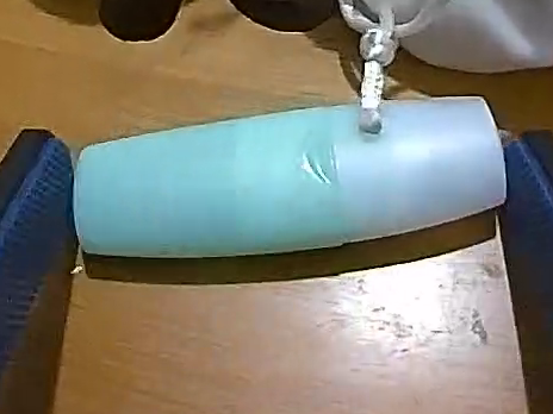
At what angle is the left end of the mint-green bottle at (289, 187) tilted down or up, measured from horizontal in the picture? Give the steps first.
Ends: left (72, 209); right (503, 151)
Result: 8° down
